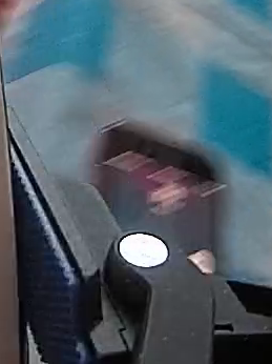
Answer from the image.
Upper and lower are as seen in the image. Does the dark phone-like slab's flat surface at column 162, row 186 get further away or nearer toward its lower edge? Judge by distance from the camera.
nearer

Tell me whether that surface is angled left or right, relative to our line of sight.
right

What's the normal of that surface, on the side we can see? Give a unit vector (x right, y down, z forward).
(0.58, -0.40, -0.71)

